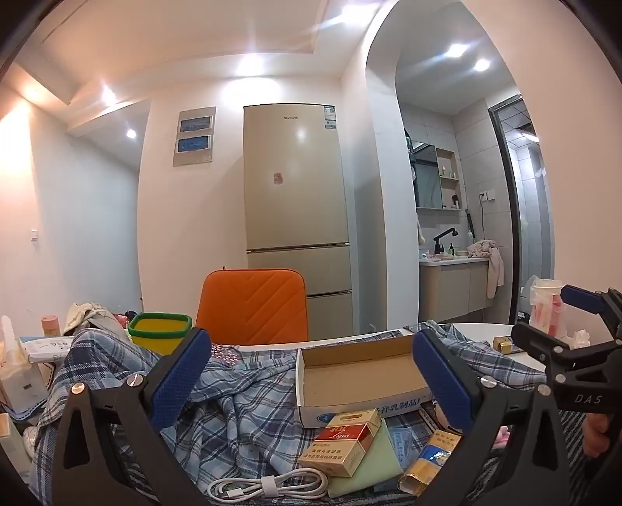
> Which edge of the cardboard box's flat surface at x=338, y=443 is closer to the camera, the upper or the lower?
Lower
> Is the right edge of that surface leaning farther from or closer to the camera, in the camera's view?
Closer
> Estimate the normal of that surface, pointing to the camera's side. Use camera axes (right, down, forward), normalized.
x=-0.45, y=-0.88, z=0.17
